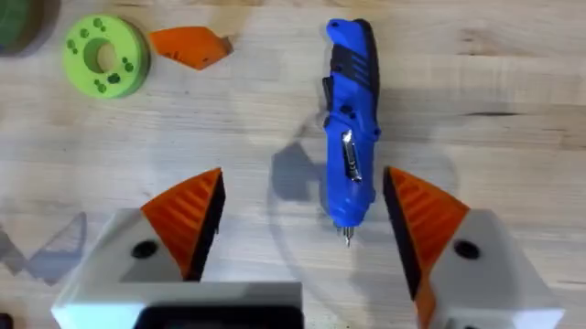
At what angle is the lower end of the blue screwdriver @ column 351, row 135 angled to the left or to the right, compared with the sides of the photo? 3° to the left
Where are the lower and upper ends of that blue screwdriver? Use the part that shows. column 345, row 246 and column 357, row 18
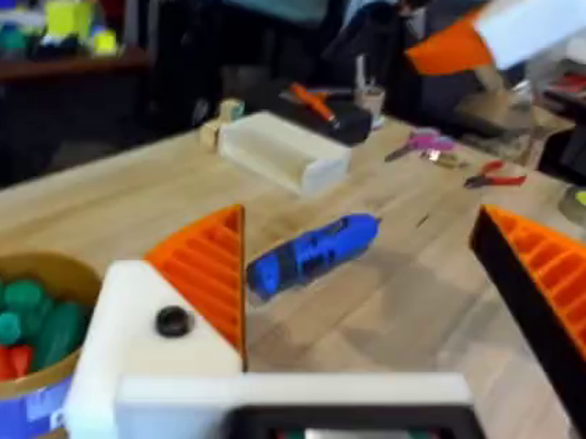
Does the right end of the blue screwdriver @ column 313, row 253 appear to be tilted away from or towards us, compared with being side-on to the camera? Away from us
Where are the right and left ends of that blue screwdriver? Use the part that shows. column 379, row 220 and column 248, row 286
